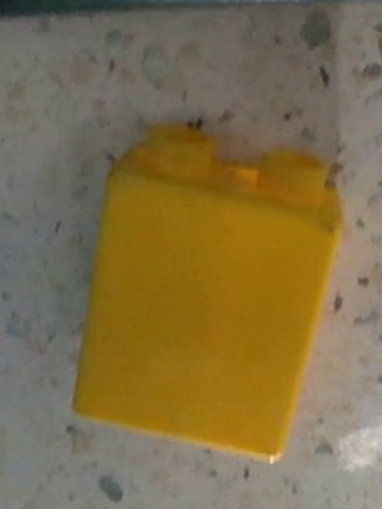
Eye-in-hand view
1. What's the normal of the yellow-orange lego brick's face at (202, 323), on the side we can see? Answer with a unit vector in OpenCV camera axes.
[-0.15, 0.36, -0.92]
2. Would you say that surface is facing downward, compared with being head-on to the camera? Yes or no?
Yes.
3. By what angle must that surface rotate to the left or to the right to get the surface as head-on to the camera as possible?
Turn it right by 9°.
